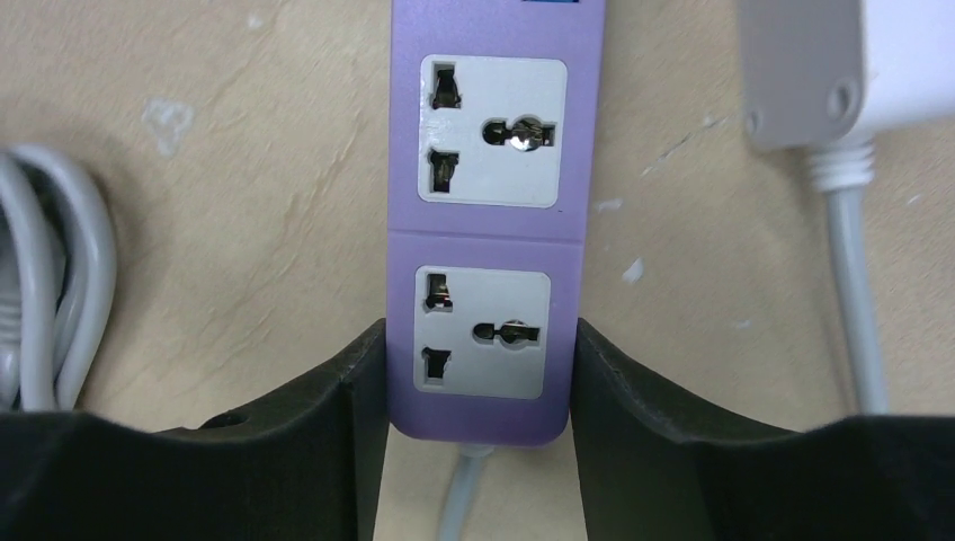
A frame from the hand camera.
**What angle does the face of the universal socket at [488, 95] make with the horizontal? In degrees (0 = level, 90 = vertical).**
1°

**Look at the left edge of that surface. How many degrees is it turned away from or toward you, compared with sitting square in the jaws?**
3° away from me

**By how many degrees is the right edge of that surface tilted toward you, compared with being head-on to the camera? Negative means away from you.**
3

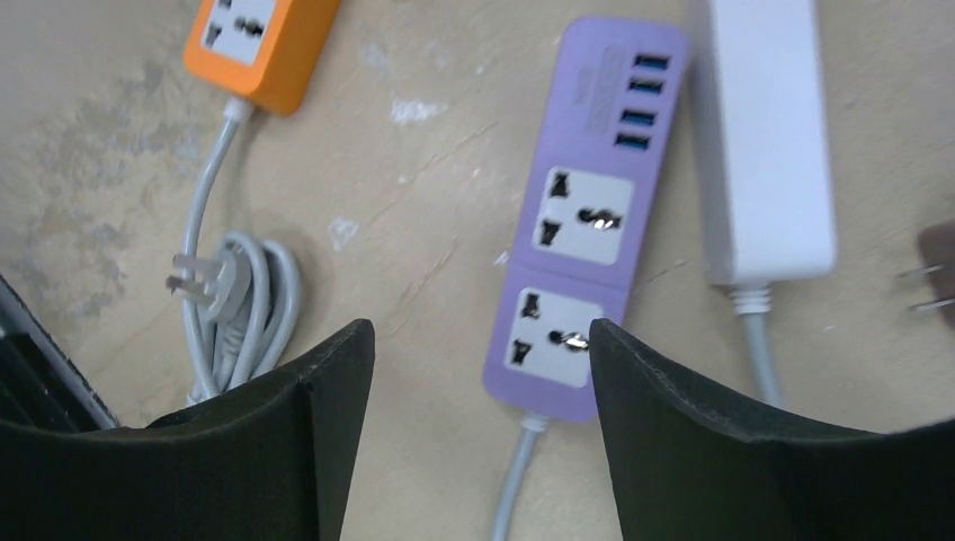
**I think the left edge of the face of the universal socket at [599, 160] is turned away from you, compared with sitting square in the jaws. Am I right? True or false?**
true

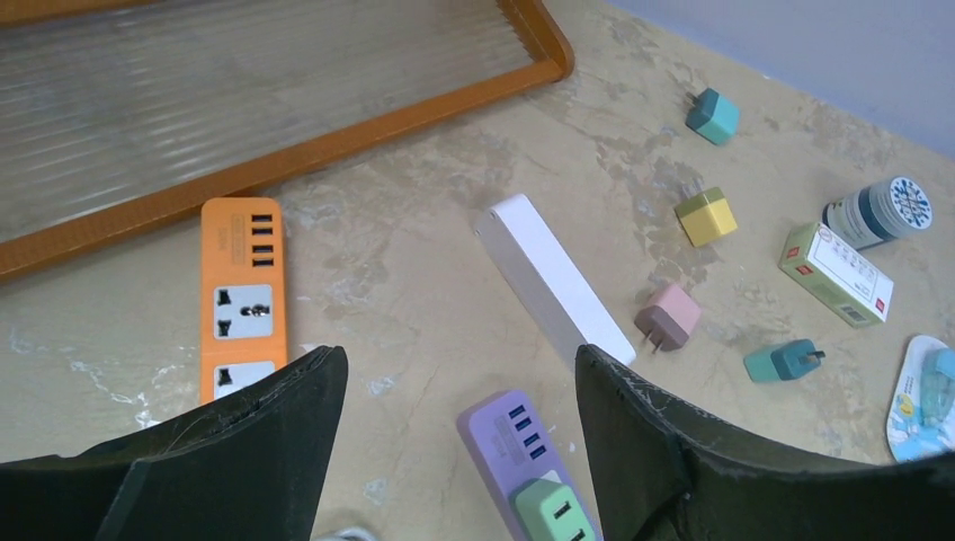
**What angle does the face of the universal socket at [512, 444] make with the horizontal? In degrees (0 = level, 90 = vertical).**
4°

